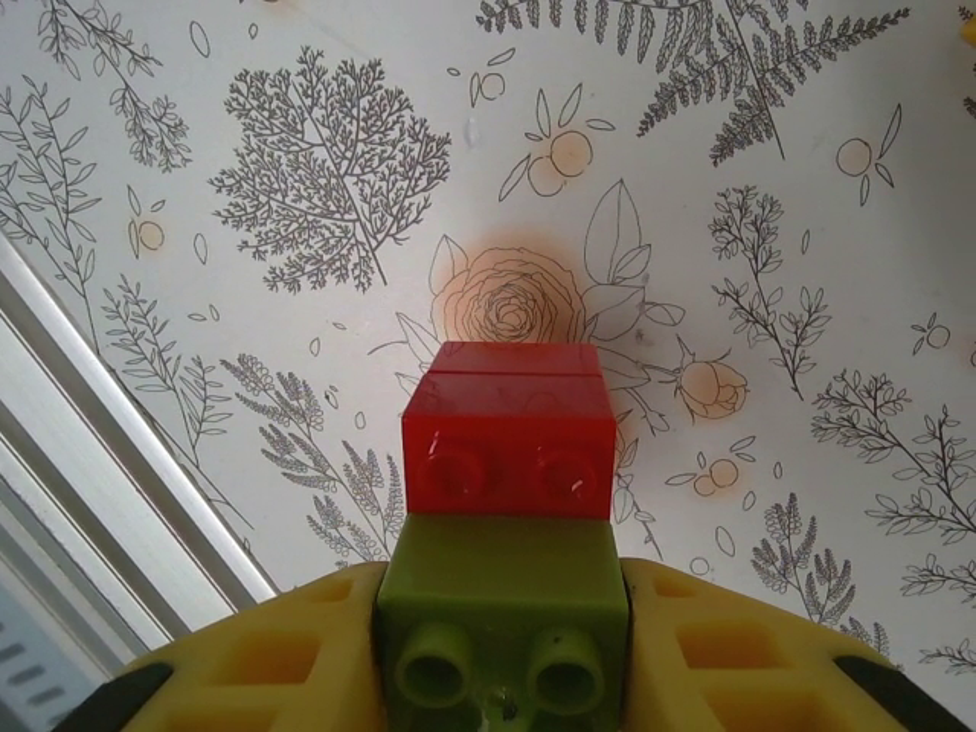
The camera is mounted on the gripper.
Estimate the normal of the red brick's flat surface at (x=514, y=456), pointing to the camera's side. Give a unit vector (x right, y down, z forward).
x=-0.04, y=0.15, z=-0.99
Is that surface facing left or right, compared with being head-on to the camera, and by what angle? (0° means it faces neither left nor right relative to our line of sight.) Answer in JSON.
{"direction": "none", "degrees": 0}
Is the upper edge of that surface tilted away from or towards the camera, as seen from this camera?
towards
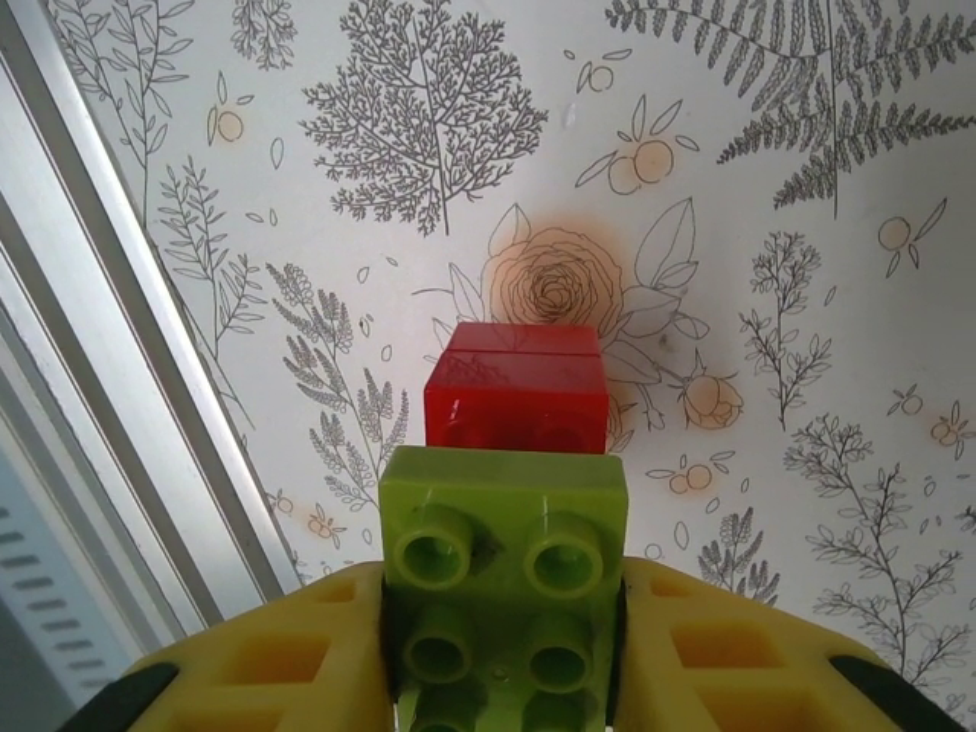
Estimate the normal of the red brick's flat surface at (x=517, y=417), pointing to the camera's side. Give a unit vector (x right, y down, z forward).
x=-0.13, y=0.26, z=-0.96
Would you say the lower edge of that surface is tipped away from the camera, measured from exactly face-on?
yes
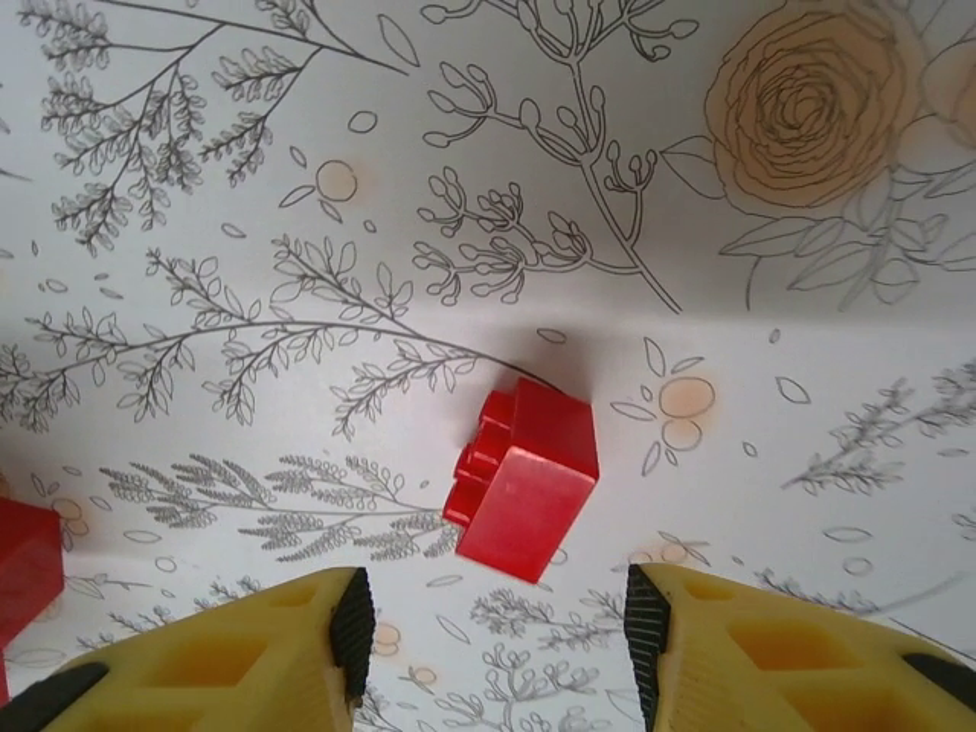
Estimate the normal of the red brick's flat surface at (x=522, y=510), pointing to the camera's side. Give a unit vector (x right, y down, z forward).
x=-0.09, y=0.42, z=-0.90
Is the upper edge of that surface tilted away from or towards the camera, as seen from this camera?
towards
